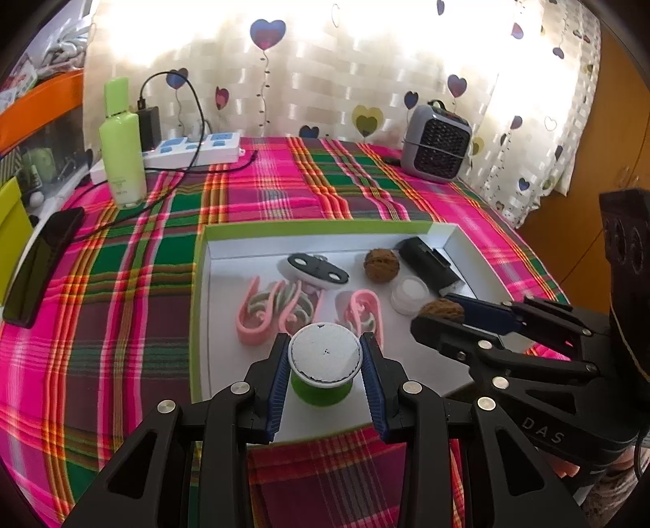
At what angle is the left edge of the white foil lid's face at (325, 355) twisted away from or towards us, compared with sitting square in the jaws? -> Towards us by 6°.
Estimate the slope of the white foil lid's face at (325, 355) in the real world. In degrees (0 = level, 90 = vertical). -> 3°.
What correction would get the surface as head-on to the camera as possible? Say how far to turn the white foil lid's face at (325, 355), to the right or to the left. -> Turn it to the left by 8°.
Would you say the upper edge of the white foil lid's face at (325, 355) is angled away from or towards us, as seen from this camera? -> Away from us.
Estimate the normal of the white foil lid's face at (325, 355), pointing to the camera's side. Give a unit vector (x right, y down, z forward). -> [0.12, -0.69, -0.72]
